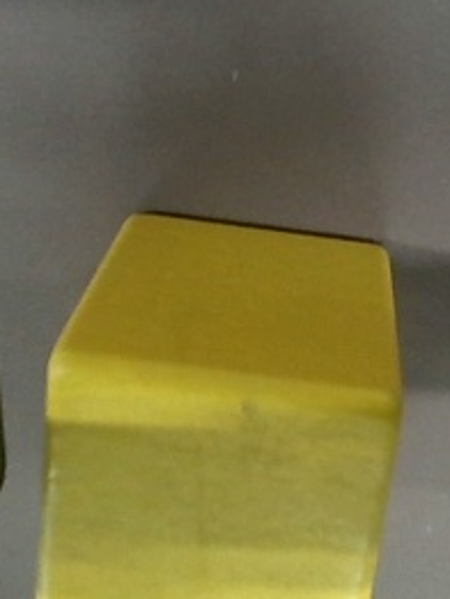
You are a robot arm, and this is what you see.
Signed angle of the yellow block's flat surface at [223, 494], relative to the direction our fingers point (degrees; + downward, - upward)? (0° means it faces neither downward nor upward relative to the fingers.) 7
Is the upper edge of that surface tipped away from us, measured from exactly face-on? No
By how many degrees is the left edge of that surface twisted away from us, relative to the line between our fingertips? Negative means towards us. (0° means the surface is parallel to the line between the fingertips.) 2
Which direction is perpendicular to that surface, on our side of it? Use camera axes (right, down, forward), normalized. x=-0.13, y=0.48, z=-0.87
